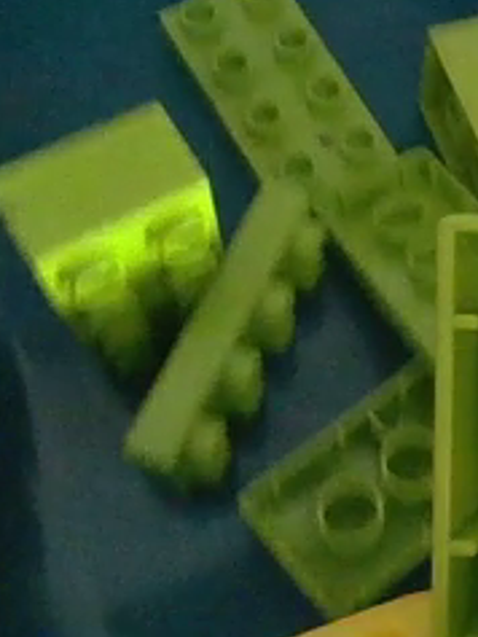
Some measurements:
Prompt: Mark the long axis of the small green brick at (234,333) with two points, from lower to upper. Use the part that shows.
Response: (157,481) and (307,193)

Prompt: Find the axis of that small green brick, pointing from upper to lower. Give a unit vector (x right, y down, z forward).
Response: (-0.42, 0.86, -0.30)

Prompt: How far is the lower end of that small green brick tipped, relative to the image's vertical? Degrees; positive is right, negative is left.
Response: -27

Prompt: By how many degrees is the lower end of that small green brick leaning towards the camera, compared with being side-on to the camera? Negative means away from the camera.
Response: 17

